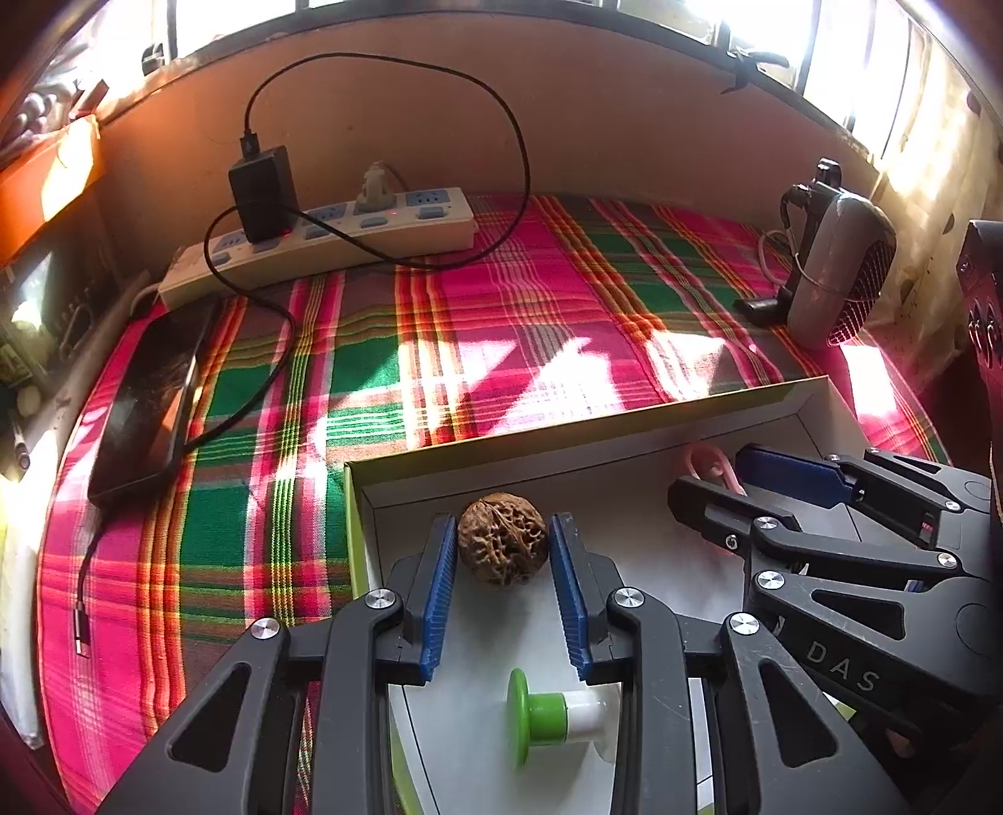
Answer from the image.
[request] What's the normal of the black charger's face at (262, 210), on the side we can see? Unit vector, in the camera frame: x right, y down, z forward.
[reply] x=0.36, y=0.75, z=-0.56
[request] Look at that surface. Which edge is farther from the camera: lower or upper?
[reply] the lower edge
